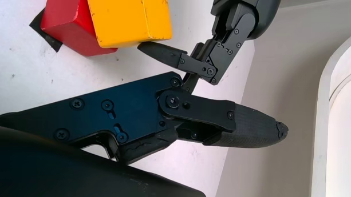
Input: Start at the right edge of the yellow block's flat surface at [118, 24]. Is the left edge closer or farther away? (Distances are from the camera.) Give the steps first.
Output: Normal (right, down, forward): x=-0.34, y=0.31, z=-0.89
Result: farther away
